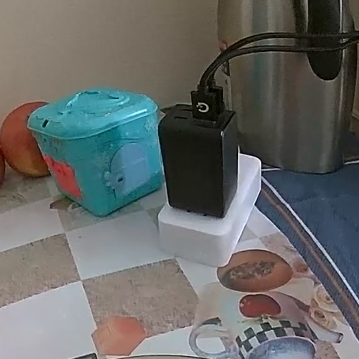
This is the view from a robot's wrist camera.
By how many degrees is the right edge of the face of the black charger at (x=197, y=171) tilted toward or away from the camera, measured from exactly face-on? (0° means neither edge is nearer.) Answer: Toward by 18°
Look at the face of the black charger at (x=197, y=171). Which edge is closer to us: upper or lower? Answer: Upper
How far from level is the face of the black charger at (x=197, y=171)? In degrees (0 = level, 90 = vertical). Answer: 89°
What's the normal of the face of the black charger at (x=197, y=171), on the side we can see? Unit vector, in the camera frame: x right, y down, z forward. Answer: x=-0.29, y=0.54, z=-0.79
